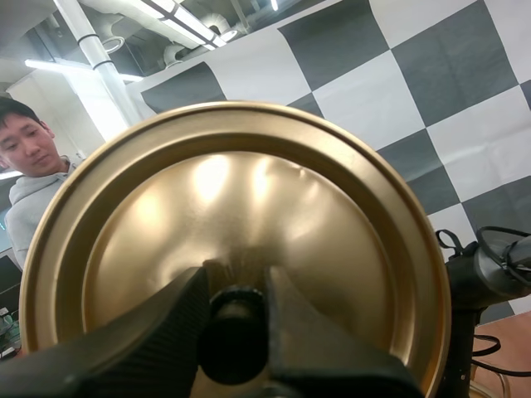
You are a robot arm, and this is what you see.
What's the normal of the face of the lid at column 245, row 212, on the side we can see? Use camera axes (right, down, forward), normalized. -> x=0.06, y=-0.07, z=-1.00
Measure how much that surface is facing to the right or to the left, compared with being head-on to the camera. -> 0°
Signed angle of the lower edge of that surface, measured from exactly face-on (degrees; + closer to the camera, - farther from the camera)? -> 1
